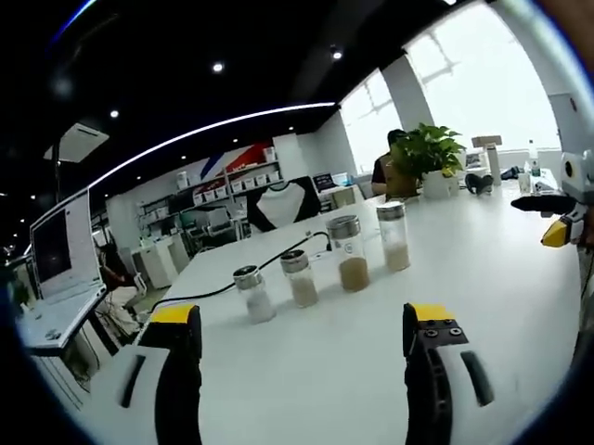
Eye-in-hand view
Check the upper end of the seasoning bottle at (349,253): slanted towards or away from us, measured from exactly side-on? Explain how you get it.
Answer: Ends: upper (341,216); lower (356,291)
Axis, lower to upper (right, down, forward): (-0.25, -0.96, -0.14)
Result: Towards us
